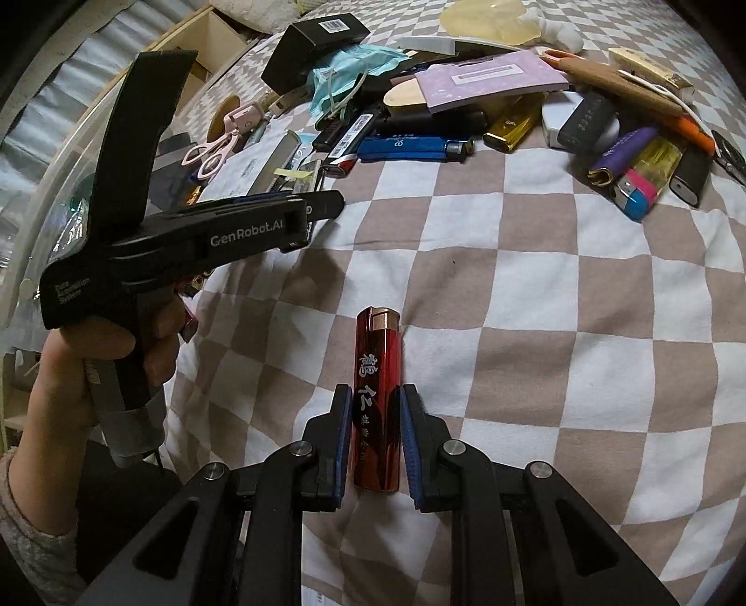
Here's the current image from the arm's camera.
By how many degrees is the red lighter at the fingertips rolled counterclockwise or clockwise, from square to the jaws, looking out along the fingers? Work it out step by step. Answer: Ends: upper (379, 307); lower (375, 491)
Axis, lower to upper (right, down, forward): x=0.02, y=-0.93, z=0.37
Fingers: x=0.01, y=-0.20, z=0.98
Result: 1 degree clockwise
